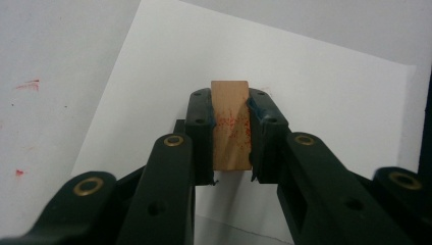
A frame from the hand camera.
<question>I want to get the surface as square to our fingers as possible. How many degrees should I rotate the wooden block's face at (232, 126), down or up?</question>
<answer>turn it 28° down</answer>
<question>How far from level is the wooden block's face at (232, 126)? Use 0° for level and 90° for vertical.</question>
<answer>2°</answer>
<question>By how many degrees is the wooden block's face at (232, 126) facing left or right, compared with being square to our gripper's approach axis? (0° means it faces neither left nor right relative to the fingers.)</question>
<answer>1° left</answer>
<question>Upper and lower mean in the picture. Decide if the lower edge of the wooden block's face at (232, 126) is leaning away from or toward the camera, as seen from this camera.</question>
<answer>toward</answer>
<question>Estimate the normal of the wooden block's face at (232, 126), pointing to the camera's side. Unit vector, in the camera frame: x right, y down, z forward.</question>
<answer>(-0.02, -0.17, -0.98)</answer>
